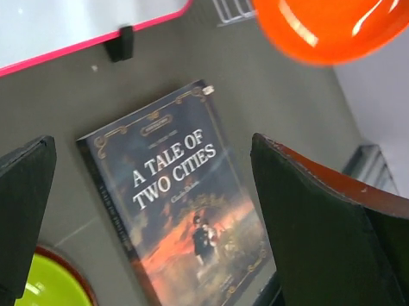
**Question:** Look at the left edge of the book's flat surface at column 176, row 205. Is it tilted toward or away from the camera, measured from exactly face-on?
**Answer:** Toward

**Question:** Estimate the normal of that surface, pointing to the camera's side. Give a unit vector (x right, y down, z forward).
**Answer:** x=0.70, y=-0.08, z=-0.71

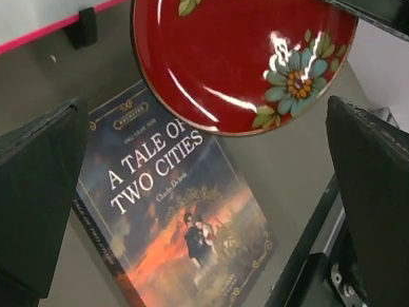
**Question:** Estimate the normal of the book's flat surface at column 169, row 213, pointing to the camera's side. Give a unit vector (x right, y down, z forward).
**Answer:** x=0.67, y=-0.14, z=-0.73

